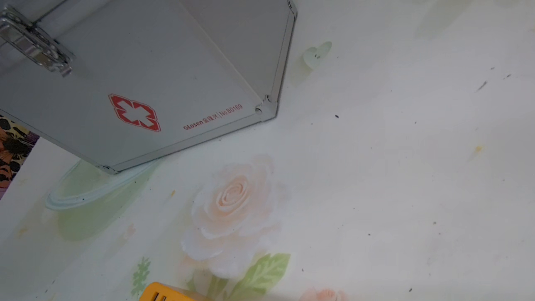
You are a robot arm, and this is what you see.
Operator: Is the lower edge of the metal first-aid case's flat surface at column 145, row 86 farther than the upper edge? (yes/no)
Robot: yes
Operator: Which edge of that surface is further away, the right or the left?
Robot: the left edge
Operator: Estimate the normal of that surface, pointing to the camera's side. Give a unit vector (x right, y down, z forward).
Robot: (-0.21, 0.75, -0.63)
